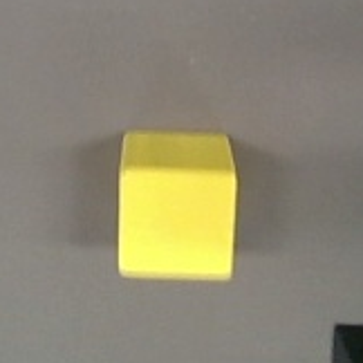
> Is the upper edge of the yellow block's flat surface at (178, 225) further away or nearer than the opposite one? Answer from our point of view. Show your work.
Normal (right, down, forward): x=0.04, y=0.37, z=-0.93
Result: nearer
